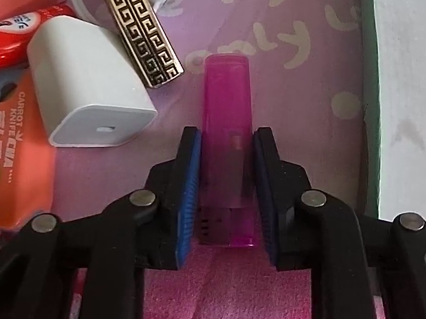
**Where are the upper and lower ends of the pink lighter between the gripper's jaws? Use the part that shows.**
228,54 and 225,246

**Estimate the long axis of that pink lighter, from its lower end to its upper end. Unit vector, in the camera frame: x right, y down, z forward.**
(0.03, -0.96, 0.28)

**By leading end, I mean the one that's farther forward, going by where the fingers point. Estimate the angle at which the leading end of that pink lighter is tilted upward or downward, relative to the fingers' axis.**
upward by 40°

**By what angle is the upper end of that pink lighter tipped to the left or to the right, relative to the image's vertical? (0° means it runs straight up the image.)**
to the right by 1°

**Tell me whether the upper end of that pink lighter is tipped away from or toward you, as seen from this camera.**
away from me

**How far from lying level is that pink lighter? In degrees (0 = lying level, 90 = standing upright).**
0°

